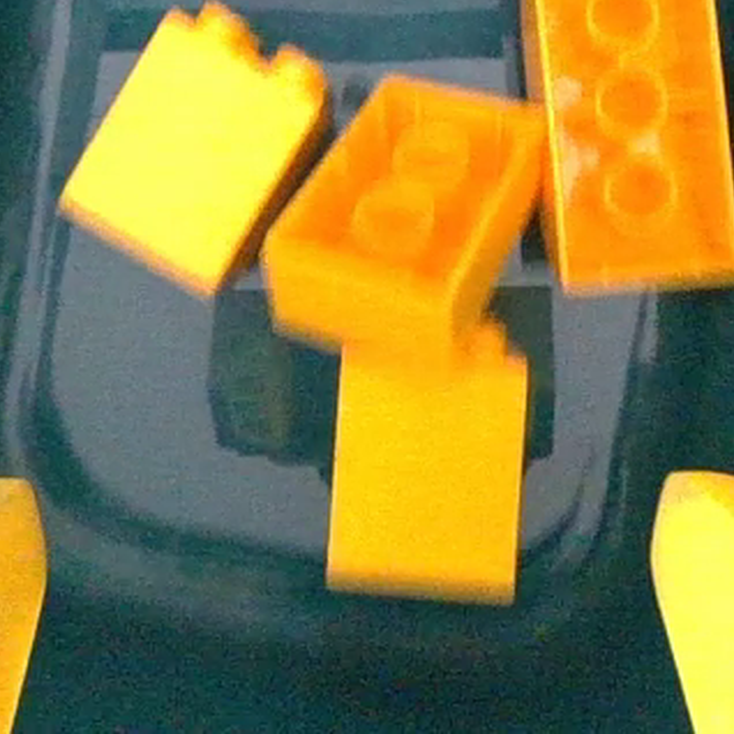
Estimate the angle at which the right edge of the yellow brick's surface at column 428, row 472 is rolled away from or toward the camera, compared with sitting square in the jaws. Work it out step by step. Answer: Normal (right, down, forward): [-0.04, 0.15, -0.99]
Line between the fingertips: [1.00, -0.01, 0.02]
Result: Toward the camera by 4 degrees.
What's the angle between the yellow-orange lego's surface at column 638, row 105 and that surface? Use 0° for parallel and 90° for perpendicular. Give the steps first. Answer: Normal (right, down, forward): [-0.08, 0.16, -0.98]
Other normal: [-0.04, 0.15, -0.99]
Result: 3 degrees.
